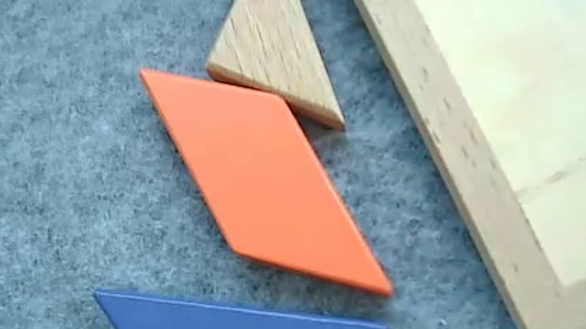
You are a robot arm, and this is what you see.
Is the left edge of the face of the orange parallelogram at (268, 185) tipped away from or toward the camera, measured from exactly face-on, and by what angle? away by 12 degrees
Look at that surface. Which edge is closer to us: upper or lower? lower
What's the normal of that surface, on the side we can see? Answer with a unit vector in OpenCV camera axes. [-0.16, -0.31, -0.94]
